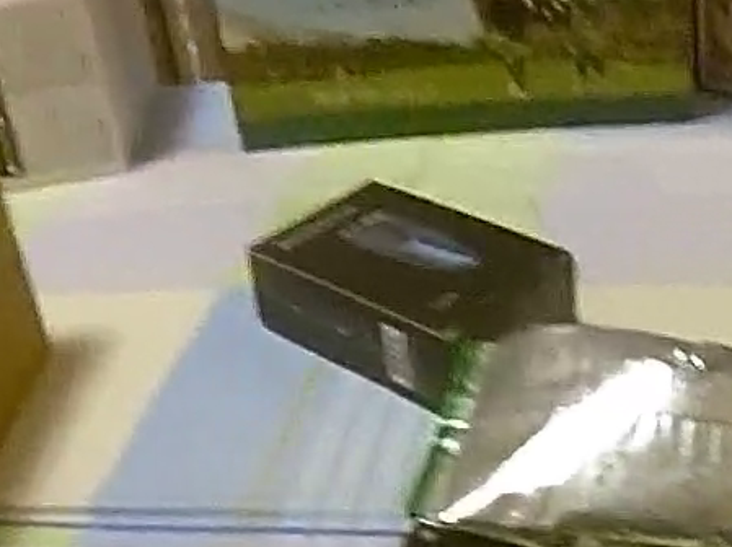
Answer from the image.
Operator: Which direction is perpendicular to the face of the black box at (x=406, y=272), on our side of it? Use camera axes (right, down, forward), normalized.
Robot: (-0.17, -0.84, -0.52)
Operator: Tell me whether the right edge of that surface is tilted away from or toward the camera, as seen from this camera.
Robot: Toward the camera.
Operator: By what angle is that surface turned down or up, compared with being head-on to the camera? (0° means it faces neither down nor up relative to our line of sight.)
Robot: Up by 58°.
